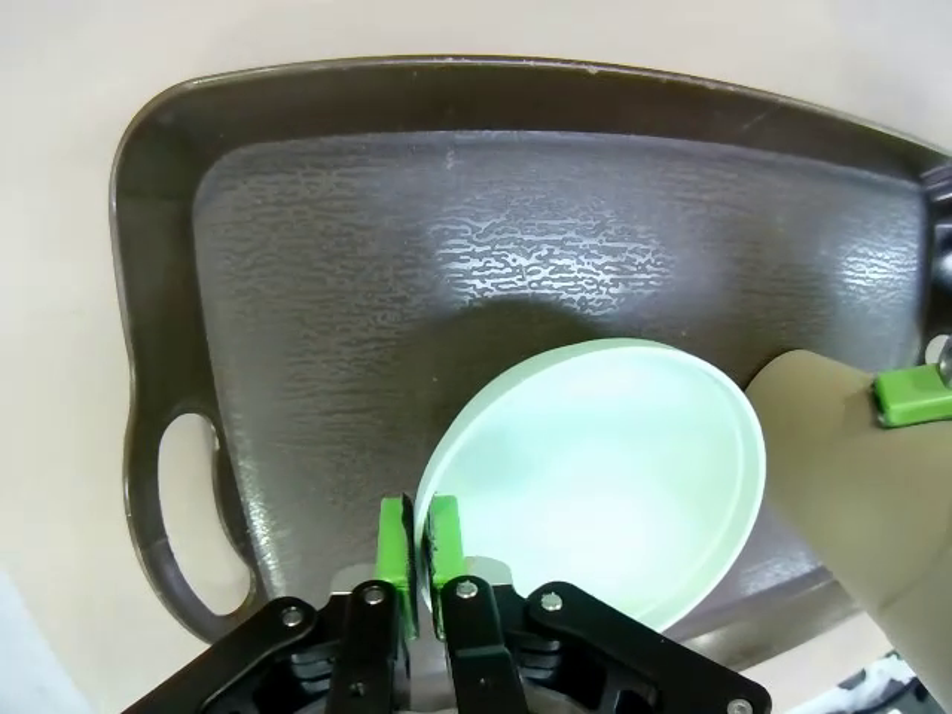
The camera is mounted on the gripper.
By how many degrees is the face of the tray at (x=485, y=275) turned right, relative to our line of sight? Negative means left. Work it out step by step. Normal (right, down, forward): x=0.19, y=0.28, z=-0.94
Result: 12
